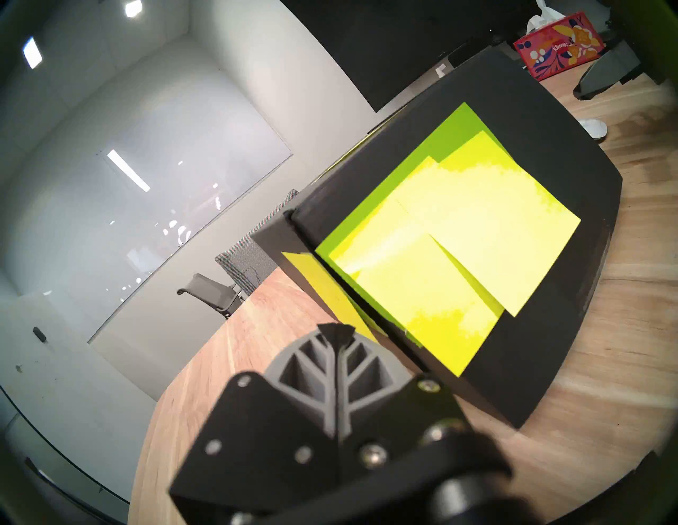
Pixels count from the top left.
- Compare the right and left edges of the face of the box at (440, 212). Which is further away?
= Right
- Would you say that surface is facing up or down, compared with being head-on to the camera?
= Up
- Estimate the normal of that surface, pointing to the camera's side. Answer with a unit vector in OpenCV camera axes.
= x=0.10, y=-0.25, z=-0.96
